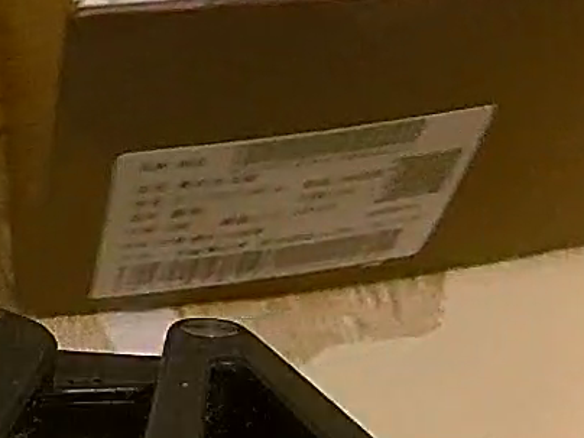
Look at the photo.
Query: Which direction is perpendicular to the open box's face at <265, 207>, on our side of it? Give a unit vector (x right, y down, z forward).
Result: x=0.25, y=0.84, z=-0.49
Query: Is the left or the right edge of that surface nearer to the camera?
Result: The left edge
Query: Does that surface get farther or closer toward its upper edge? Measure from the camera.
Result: Closer
